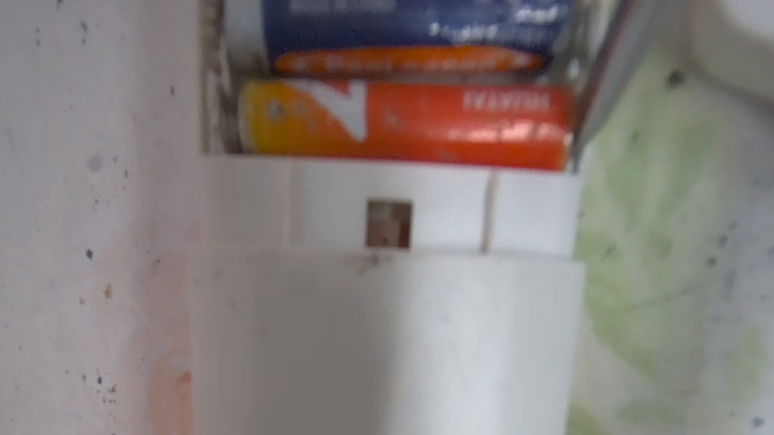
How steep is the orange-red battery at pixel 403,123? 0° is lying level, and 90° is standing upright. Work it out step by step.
Ends: right 573,133; left 237,113
Axis, left to right (right, down, forward): x=1.00, y=0.07, z=-0.04
Up: x=-0.39, y=-0.13, z=-0.91
Result: 21 degrees

